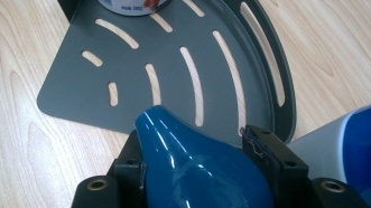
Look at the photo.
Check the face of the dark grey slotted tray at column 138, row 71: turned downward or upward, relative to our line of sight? Up
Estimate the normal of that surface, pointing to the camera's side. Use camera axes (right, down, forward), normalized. x=0.08, y=-0.39, z=-0.92
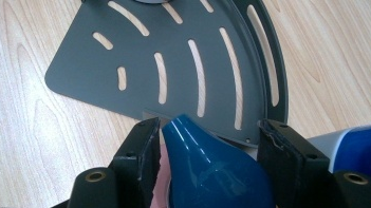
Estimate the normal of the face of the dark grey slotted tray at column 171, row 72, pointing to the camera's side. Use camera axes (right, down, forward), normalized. x=0.15, y=-0.30, z=-0.94
